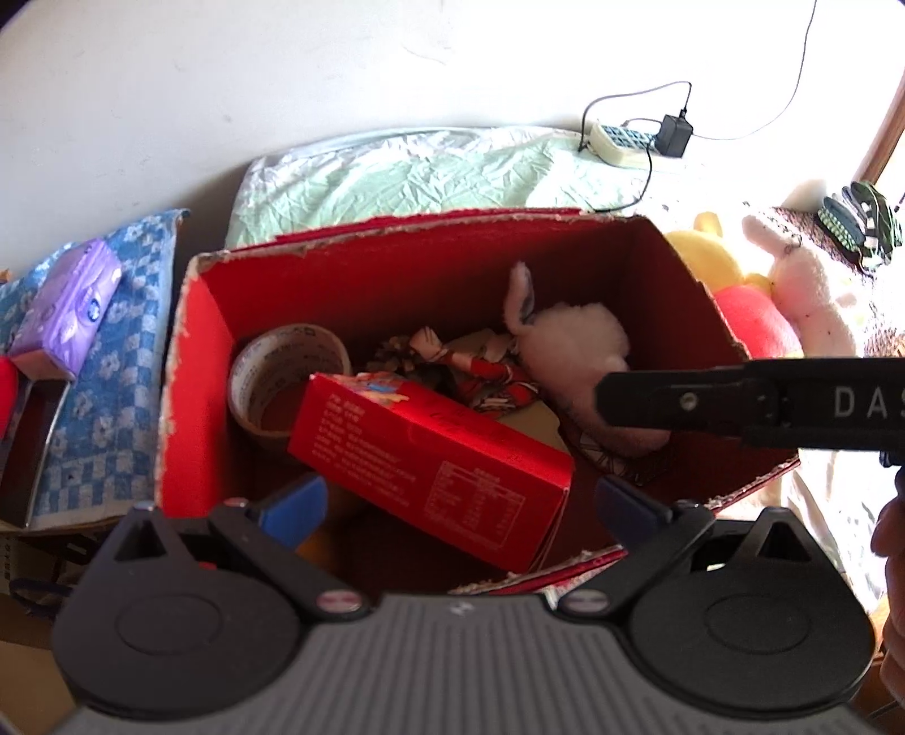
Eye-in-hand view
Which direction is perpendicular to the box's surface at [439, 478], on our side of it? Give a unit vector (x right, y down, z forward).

(-0.30, -0.10, -0.95)

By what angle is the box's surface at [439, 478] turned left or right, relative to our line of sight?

Left by 20°

